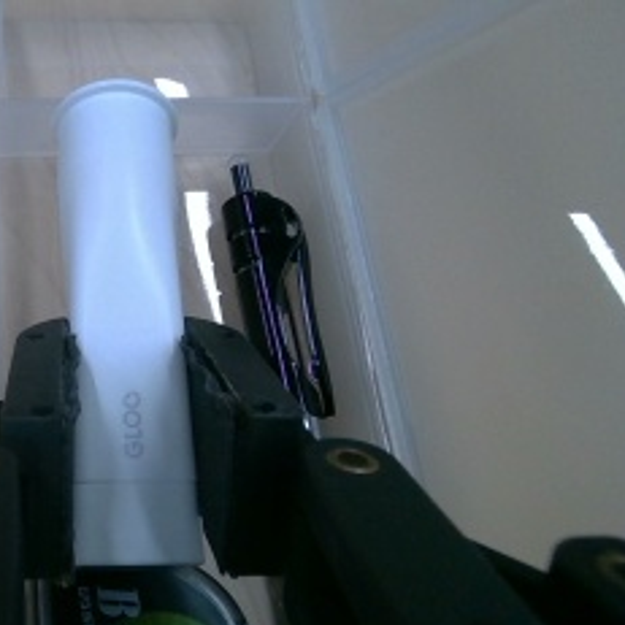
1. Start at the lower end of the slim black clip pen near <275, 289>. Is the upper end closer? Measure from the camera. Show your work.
Ends: upper <240, 162>; lower <311, 418>
Axis, lower to upper (right, down, forward): [-0.26, -0.94, 0.20]
Result: Nope.
